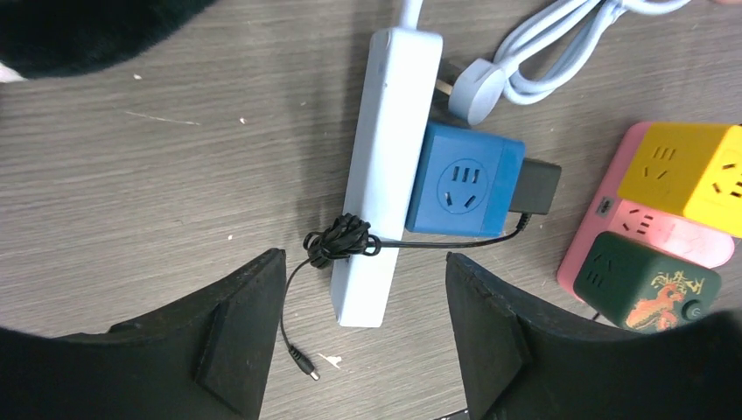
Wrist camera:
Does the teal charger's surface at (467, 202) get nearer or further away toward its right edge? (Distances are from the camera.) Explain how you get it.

Normal (right, down, forward): [0.26, 0.29, -0.92]
Result: further away

